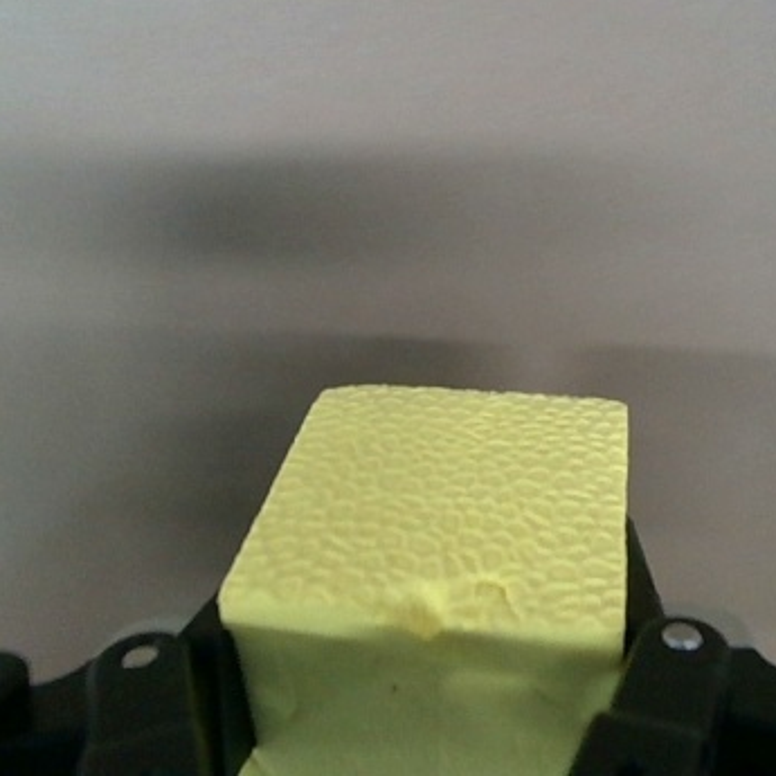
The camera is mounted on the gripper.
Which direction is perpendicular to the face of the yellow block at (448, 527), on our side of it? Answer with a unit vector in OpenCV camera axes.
(-0.05, -0.87, -0.49)
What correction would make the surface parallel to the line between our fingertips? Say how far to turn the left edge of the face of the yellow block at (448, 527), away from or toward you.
turn it away from me by 1°
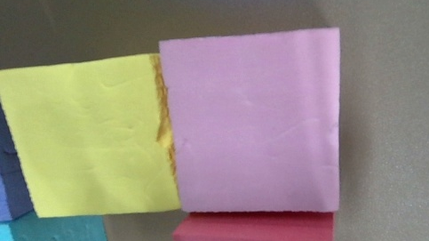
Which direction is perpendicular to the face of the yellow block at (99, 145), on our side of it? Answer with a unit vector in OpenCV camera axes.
(-0.30, 0.16, -0.94)
